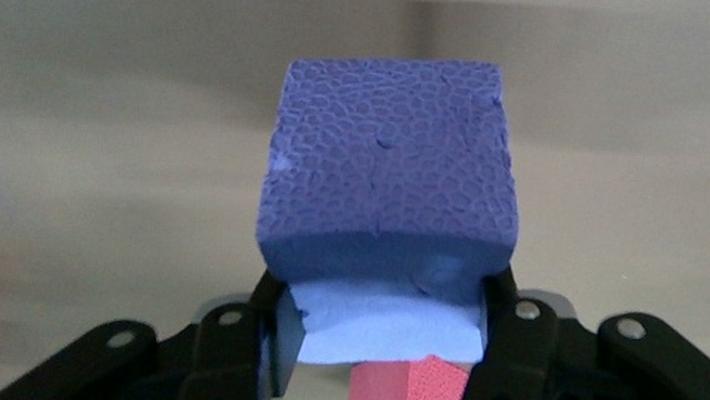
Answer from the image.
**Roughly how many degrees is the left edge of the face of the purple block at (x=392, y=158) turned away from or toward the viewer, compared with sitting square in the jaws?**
0°.

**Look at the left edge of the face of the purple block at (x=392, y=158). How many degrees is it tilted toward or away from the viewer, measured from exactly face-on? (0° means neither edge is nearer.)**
Away by 4°.

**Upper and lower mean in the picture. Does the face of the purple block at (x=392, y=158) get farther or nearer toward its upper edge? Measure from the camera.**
Farther.

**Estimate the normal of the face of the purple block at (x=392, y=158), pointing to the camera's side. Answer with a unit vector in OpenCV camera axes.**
x=-0.10, y=-0.59, z=-0.80

